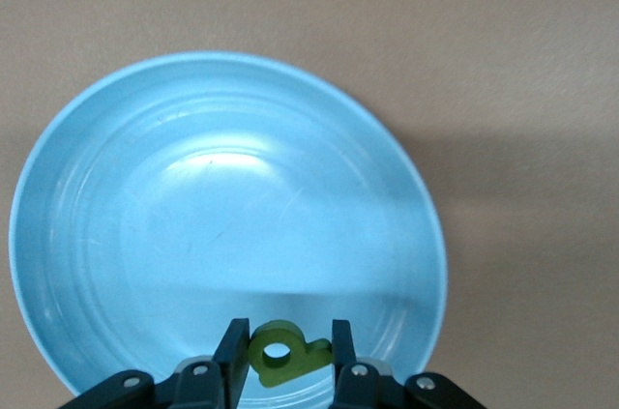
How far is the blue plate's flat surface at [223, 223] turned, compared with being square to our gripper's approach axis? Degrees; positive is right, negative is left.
-4
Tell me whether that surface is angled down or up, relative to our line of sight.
Down.
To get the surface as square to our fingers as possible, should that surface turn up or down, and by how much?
Turn it up by 9 degrees.
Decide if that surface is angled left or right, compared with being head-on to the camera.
Left.
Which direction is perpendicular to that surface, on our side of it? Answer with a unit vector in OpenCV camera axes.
x=-0.08, y=0.22, z=-0.97
